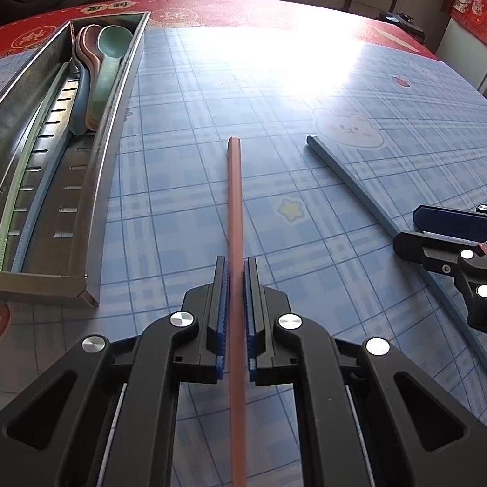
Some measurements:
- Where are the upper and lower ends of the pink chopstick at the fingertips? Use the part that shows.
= <234, 136> and <238, 486>
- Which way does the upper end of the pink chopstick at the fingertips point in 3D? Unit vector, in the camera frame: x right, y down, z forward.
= [-0.02, -0.88, 0.47]
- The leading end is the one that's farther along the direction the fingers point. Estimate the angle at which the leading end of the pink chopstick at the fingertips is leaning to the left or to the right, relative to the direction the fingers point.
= 0 degrees.
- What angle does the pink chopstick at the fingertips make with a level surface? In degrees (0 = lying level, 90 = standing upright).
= 1 degree.
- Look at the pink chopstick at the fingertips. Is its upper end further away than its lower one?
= Yep.
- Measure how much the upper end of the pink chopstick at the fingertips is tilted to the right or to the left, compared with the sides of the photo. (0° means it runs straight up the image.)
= To the left by 1 degree.
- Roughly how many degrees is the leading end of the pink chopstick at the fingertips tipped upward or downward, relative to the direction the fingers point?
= Upward by 36 degrees.
